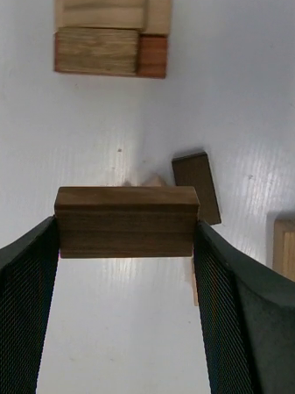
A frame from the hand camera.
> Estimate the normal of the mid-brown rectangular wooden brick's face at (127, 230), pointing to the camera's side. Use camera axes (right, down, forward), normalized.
[0.04, 0.49, -0.87]
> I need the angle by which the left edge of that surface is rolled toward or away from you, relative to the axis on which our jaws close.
Toward by 2°
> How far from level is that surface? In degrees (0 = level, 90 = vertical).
17°
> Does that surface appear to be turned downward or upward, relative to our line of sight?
Down
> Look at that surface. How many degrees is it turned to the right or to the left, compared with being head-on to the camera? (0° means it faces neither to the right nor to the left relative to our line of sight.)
0°
